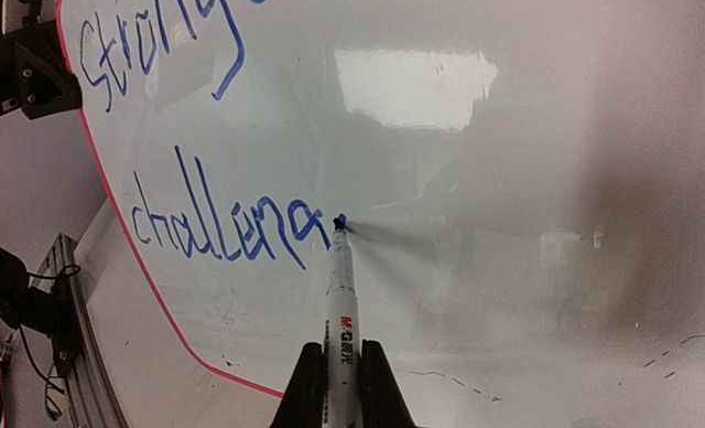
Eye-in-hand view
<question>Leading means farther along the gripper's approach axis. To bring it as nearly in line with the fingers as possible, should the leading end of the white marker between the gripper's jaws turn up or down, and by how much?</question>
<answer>turn it up by 2 degrees</answer>
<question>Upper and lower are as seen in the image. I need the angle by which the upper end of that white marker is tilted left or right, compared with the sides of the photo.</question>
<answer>0 degrees</answer>
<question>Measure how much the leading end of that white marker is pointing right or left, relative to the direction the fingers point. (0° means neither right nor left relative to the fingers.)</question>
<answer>0 degrees</answer>
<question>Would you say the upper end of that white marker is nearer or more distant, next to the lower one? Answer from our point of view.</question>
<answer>more distant</answer>
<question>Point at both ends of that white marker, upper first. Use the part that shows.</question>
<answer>x=341, y=215 and x=341, y=427</answer>
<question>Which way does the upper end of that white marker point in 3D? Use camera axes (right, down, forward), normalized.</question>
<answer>[-0.02, -0.54, 0.84]</answer>
